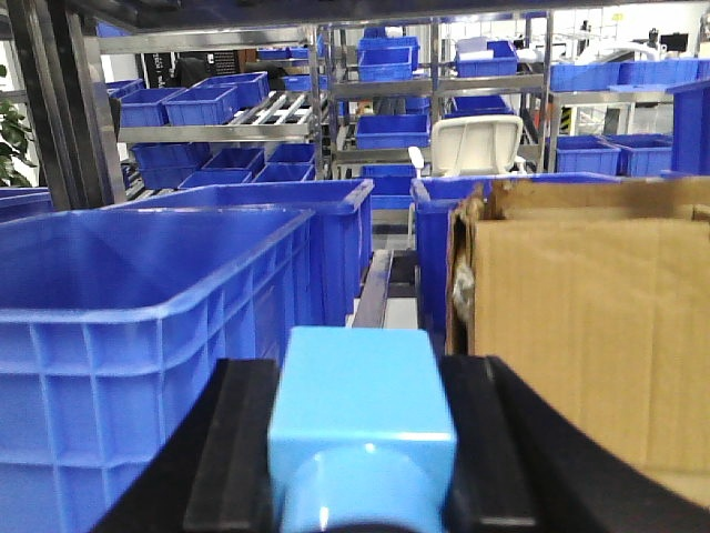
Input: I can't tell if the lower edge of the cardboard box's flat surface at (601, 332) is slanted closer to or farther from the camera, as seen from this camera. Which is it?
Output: Farther from the camera.
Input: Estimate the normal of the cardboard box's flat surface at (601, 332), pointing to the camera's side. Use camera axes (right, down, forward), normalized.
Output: [-0.18, 0.17, -0.97]
